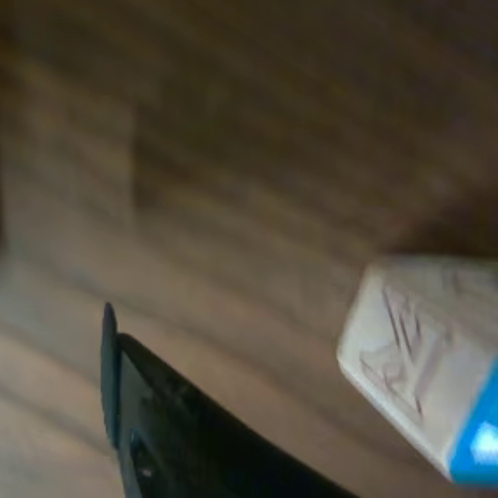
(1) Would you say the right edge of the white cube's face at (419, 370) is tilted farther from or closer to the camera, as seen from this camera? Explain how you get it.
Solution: Normal (right, down, forward): (-0.88, -0.05, -0.47)
Result: Closer to the camera.
